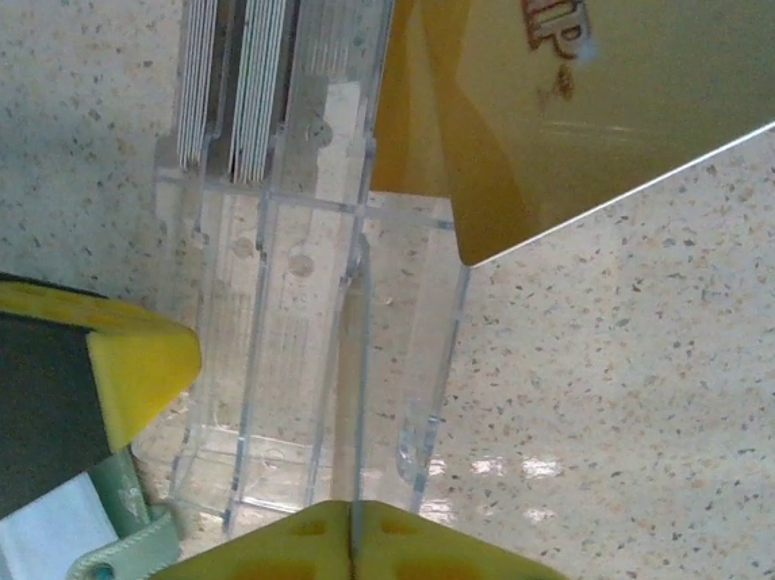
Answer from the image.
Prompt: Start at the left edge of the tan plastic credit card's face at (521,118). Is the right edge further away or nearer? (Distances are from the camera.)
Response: Nearer.

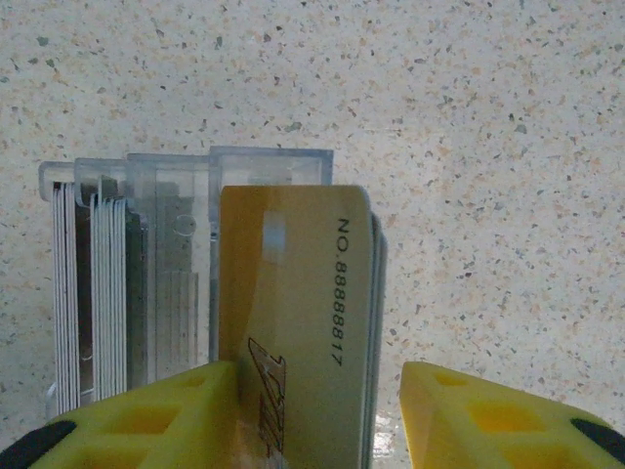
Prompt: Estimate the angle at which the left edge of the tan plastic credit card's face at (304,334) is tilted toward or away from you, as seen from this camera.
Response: 48° away.

